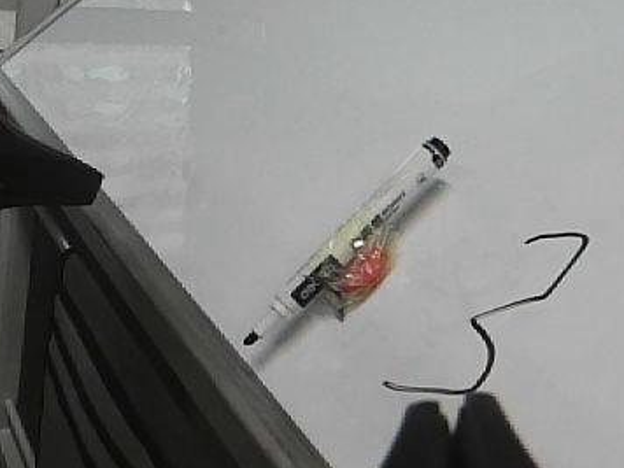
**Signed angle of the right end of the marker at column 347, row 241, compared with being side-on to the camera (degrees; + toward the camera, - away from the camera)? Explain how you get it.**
Ends: right column 445, row 143; left column 245, row 343
Axis, left to right (right, down, forward): x=0.71, y=-0.70, z=0.08
Result: -6

